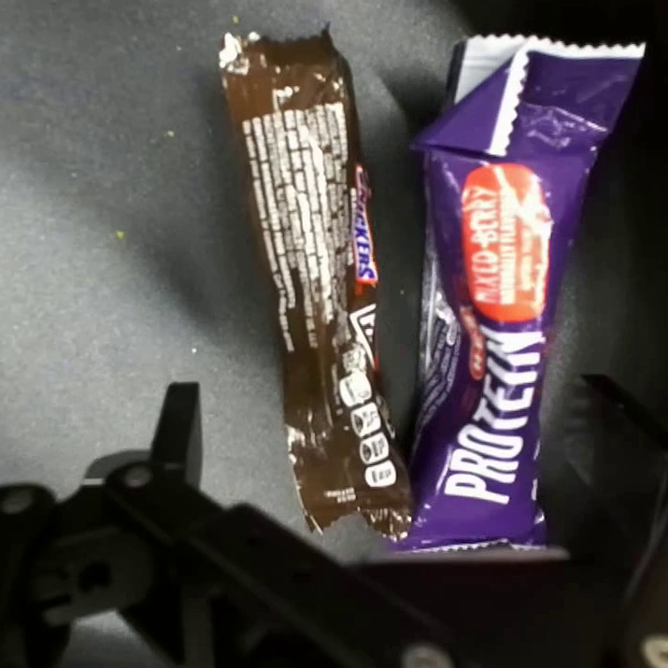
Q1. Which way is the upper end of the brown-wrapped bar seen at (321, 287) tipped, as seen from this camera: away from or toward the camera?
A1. toward

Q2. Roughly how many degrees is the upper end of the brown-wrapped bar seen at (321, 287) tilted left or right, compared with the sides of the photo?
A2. 7° left

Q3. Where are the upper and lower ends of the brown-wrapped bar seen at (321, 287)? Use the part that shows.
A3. (288, 22) and (353, 543)

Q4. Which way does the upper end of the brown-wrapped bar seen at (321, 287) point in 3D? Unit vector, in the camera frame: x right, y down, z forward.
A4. [-0.11, -0.95, -0.27]

